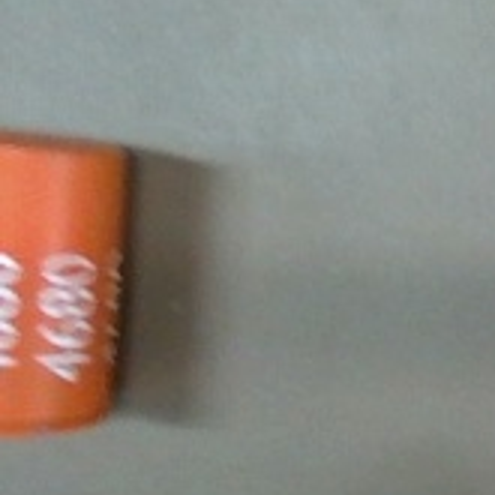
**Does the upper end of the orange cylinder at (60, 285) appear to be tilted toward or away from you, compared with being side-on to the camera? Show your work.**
Ends: upper (69, 138); lower (50, 433)
Axis, lower to upper (right, down, forward): [0.09, -0.99, -0.12]
Result: Toward.

